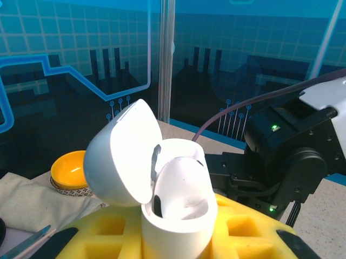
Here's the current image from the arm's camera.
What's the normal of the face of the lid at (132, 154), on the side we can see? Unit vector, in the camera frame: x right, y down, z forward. x=0.90, y=-0.40, z=-0.15
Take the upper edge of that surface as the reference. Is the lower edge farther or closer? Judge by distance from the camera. Closer
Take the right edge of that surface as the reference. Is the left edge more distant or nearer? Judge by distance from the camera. Nearer
